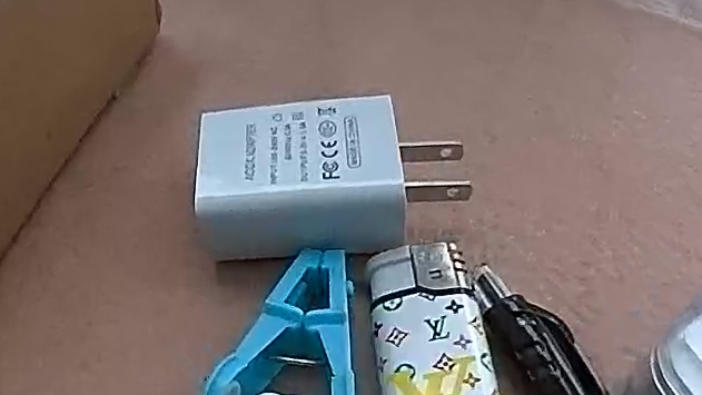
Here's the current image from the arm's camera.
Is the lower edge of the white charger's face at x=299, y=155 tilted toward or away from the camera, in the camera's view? Toward.
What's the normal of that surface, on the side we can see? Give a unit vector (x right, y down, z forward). [-0.05, -0.62, -0.78]
